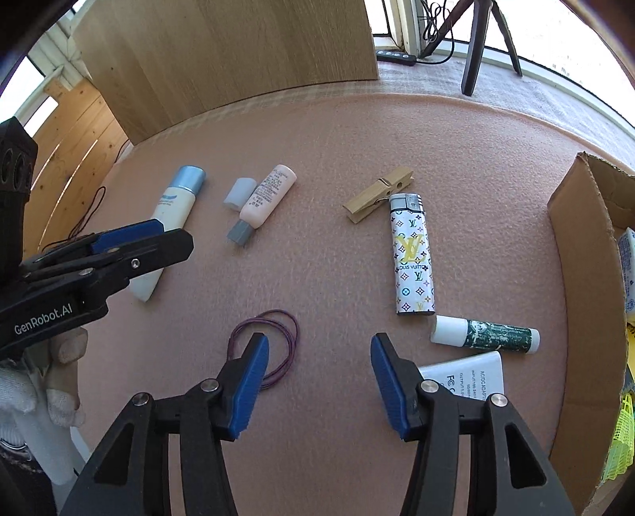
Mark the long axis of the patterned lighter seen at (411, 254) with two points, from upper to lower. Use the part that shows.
(403, 192) and (415, 315)
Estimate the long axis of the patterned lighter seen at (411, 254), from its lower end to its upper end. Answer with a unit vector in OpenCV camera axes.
[0.06, -0.91, 0.40]
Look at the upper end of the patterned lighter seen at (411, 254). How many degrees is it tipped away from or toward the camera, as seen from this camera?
away from the camera by 26 degrees
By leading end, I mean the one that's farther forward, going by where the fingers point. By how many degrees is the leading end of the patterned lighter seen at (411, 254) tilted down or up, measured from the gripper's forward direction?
up by 55 degrees
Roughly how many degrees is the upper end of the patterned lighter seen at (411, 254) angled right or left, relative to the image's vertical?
left by 6 degrees
